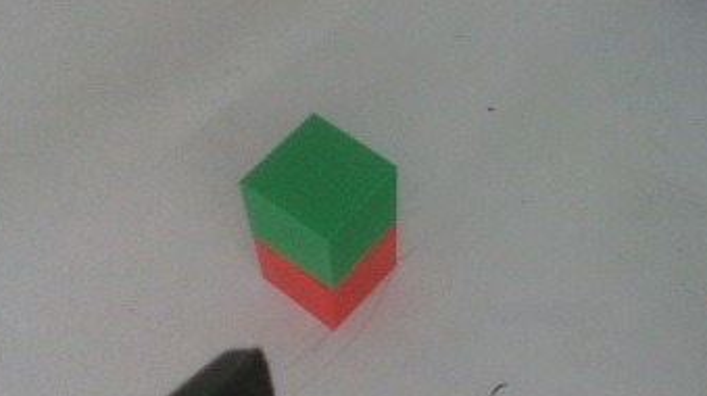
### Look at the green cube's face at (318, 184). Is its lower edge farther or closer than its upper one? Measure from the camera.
closer

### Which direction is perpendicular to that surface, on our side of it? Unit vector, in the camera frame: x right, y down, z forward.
[-0.01, -0.42, -0.91]

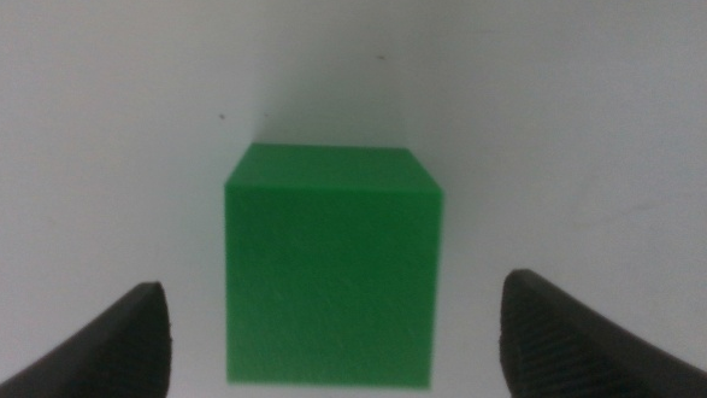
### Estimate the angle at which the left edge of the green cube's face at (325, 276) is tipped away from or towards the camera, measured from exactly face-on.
0 degrees

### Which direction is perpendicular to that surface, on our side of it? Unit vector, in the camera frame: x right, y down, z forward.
[0.05, 0.30, -0.95]

